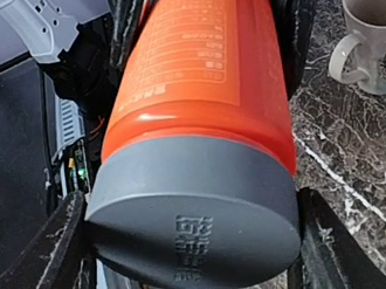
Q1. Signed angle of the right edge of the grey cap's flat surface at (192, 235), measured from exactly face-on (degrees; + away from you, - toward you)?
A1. -8

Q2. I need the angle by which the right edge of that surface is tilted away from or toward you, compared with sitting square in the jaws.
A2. 4° toward me

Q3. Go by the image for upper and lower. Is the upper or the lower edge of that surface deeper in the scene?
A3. The lower edge

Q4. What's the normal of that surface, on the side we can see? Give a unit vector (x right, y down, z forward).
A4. x=-0.07, y=0.68, z=-0.73

